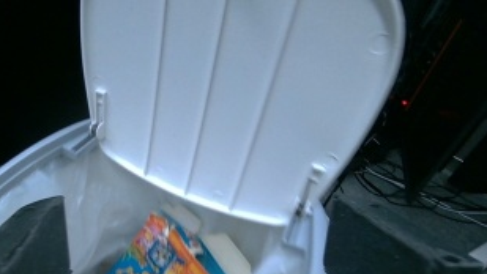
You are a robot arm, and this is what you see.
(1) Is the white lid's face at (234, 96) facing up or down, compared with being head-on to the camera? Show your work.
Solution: Normal (right, down, forward): x=-0.31, y=0.35, z=-0.89
Result: down
